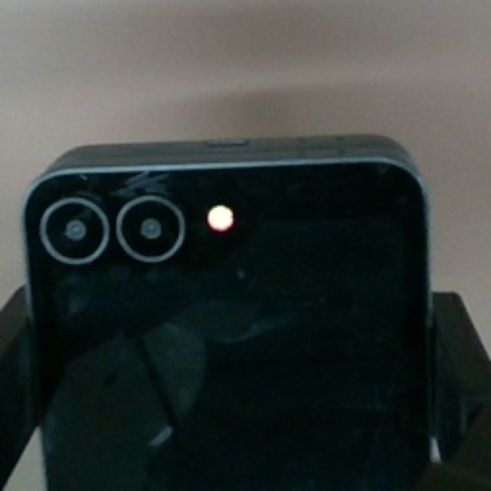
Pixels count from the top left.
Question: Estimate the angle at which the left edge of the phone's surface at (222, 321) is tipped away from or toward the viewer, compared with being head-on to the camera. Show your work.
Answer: Normal (right, down, forward): (-0.05, 0.34, -0.94)
Result: 5° away.

